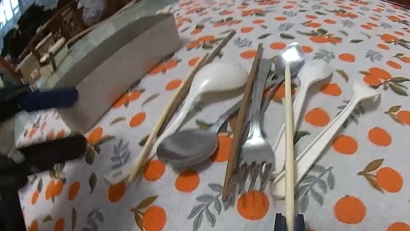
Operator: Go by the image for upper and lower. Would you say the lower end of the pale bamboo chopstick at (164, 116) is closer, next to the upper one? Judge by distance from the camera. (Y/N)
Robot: Y
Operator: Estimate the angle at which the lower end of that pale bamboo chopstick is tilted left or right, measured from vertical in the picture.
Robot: Left by 31 degrees.
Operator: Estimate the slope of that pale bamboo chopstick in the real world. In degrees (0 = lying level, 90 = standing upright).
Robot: 0 degrees.
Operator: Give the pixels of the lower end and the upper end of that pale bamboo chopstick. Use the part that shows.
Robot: (129, 183) and (208, 53)
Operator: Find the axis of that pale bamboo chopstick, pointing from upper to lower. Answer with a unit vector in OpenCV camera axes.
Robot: [-0.34, 0.70, -0.63]
